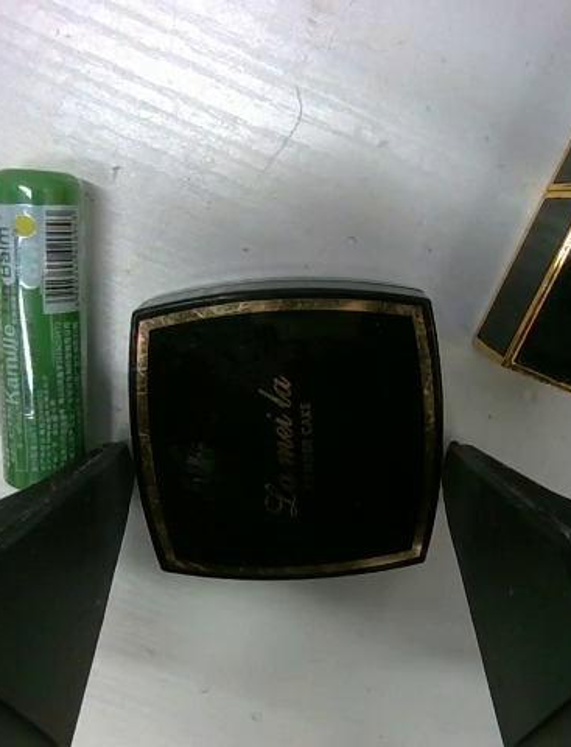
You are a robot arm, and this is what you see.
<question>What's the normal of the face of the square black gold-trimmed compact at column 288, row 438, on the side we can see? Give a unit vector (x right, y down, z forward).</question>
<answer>[-0.01, 0.25, -0.97]</answer>
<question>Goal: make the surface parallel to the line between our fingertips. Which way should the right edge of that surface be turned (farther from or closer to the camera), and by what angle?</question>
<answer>0°.</answer>
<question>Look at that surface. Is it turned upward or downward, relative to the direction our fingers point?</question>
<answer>Upward.</answer>
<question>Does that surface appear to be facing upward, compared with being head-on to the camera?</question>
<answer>Nope.</answer>
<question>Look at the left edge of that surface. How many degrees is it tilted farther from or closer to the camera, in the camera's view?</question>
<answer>0°.</answer>
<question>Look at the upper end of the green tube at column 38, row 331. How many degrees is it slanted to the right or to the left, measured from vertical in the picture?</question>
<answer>2° to the left.</answer>
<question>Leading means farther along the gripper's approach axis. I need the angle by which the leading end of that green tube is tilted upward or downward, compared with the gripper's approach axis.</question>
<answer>56° upward.</answer>
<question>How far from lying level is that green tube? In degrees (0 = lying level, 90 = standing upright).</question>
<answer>0°.</answer>
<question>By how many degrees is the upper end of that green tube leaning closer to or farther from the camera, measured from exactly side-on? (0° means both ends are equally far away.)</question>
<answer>13° closer to the camera.</answer>
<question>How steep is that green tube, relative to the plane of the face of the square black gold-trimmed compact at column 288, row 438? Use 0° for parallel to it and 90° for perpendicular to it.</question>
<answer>1°.</answer>
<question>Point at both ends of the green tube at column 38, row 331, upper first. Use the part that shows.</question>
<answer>column 35, row 170 and column 43, row 486</answer>
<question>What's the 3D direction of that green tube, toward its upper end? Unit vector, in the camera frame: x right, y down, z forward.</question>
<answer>[0.08, -0.96, -0.26]</answer>
